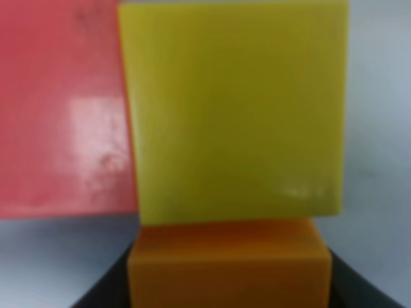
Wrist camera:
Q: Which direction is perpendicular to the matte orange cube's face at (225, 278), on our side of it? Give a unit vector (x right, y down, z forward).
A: [0.01, 0.26, -0.97]
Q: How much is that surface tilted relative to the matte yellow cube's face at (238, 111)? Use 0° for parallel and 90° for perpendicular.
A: 3°.
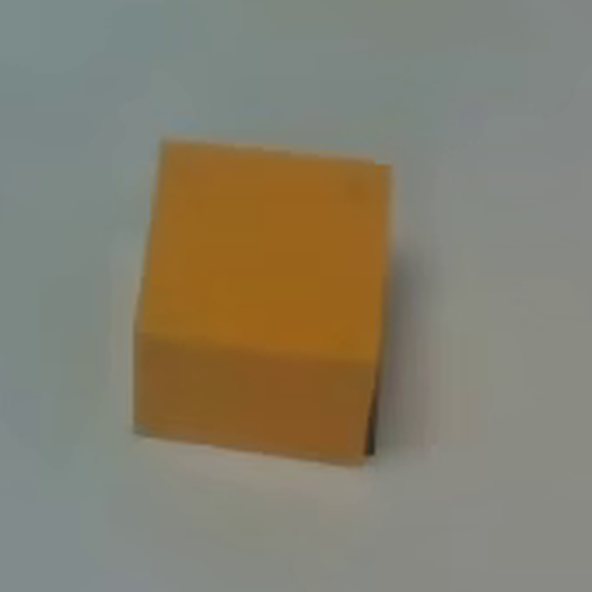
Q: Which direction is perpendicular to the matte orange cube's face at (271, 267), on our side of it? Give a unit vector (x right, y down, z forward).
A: [0.06, -0.49, -0.87]
